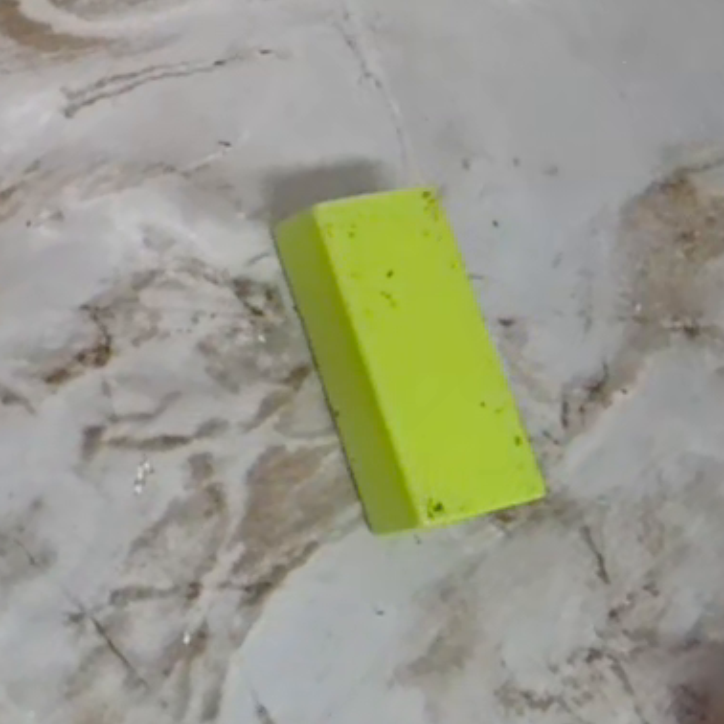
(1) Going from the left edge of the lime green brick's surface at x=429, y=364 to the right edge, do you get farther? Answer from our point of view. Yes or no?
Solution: Yes
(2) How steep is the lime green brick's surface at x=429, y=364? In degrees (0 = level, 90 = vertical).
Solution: 1°
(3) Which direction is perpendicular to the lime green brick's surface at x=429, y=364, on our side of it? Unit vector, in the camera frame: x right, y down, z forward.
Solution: (0.58, -0.23, -0.78)
